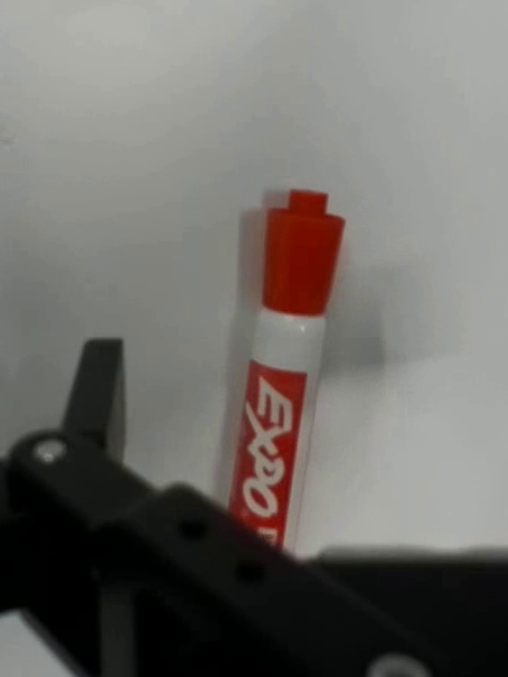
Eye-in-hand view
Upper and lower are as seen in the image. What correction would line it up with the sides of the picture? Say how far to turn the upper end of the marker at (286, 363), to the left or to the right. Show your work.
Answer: Ends: upper (313, 191); lower (258, 542)
Result: Turn it left by 9 degrees.
